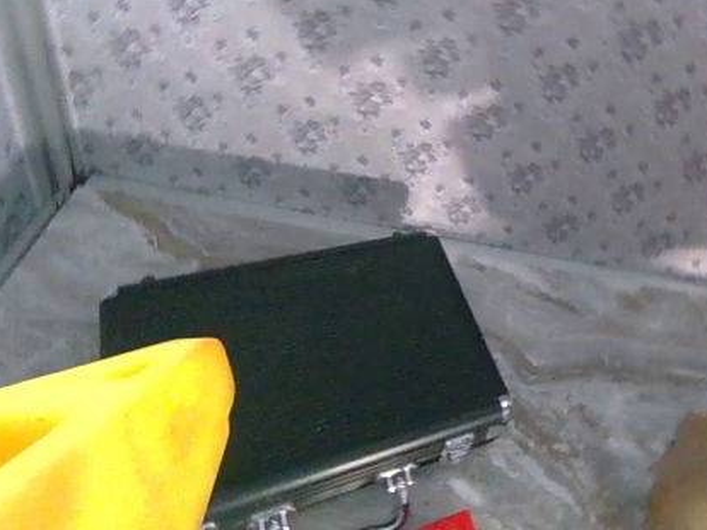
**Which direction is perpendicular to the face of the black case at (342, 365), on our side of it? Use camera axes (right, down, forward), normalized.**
(0.06, -0.60, -0.80)

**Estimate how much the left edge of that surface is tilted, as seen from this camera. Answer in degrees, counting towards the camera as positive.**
3

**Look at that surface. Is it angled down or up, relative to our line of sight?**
up

